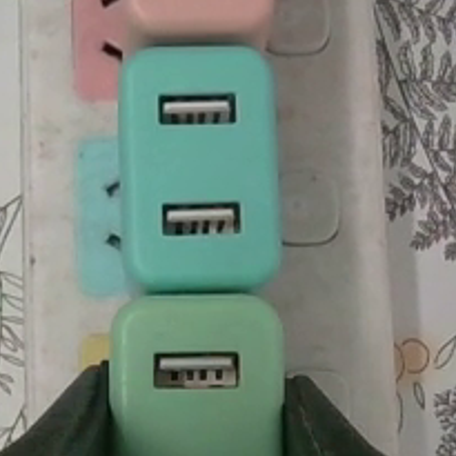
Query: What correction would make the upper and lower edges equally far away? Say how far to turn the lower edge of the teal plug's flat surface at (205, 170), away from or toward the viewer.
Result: Turn it 18° away from the viewer.
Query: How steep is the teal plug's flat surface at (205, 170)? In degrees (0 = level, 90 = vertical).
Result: 5°.
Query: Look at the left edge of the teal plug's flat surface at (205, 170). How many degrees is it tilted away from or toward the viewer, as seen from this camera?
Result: 2° toward.
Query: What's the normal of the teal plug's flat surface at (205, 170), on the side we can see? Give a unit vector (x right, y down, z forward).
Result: [0.07, -0.24, -0.97]
